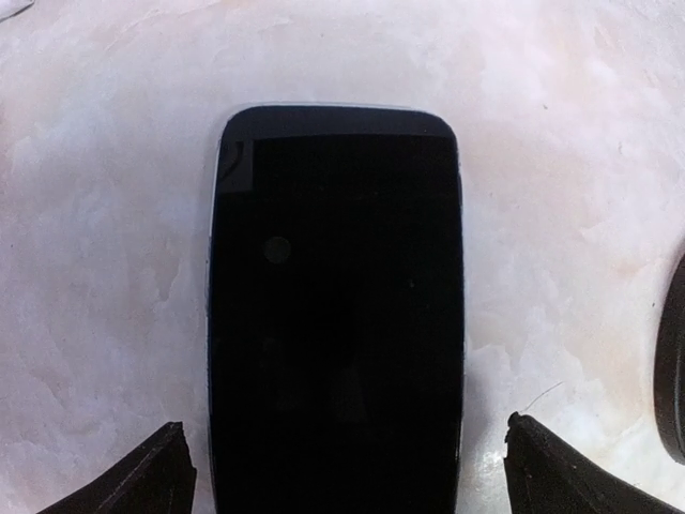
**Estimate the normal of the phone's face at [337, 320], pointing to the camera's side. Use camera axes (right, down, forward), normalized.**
(0.05, -0.11, -0.99)

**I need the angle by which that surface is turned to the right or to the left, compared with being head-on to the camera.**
right by 2 deg

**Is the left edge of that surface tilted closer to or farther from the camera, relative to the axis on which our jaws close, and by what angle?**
closer by 3 deg

